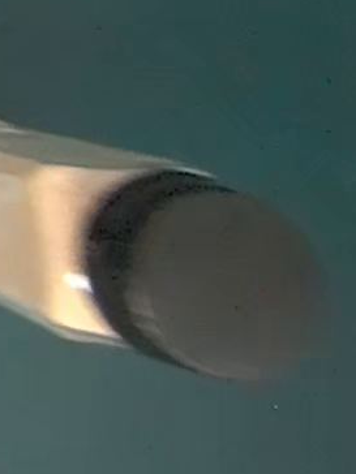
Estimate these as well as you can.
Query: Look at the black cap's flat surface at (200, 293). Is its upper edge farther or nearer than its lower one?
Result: Nearer.
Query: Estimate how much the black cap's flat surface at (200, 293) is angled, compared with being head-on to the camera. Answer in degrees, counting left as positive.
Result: -32
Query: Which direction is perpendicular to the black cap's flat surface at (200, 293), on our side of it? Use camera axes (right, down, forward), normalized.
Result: [0.51, 0.21, -0.84]
